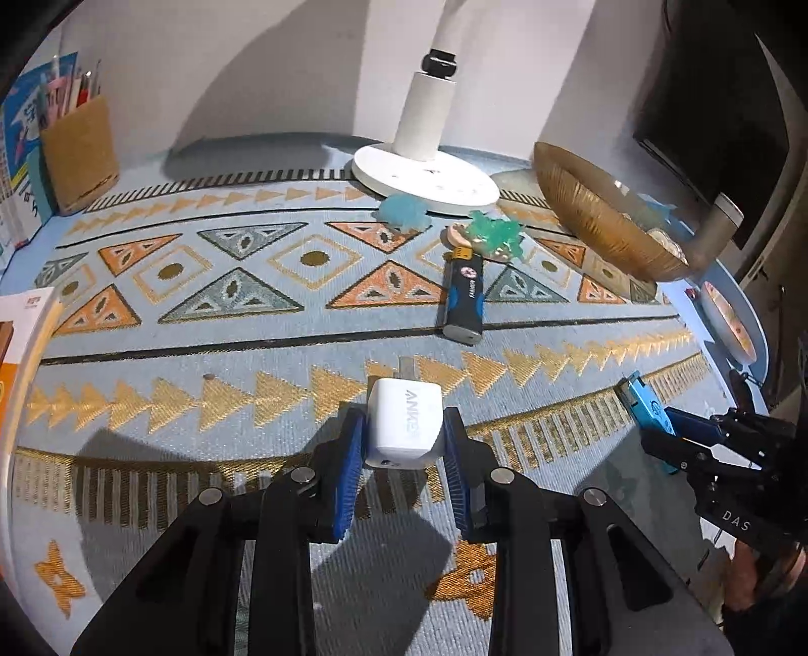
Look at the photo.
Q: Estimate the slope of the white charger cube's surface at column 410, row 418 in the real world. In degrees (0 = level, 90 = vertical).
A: 4 degrees
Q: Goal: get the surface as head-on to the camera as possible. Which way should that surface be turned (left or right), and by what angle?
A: Turn it left by 18 degrees
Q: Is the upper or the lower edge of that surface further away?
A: Upper
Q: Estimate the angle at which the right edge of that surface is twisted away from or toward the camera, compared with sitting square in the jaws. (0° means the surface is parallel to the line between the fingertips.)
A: Away by 14 degrees
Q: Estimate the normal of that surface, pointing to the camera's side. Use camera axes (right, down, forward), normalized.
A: x=0.27, y=-0.58, z=-0.76
